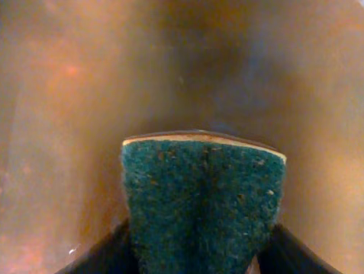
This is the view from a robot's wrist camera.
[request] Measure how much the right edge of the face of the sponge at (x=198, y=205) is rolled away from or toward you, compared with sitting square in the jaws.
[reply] toward by 1°
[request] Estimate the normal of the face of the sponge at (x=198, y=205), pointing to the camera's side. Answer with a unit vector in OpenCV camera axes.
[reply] (-0.09, 0.03, -1.00)
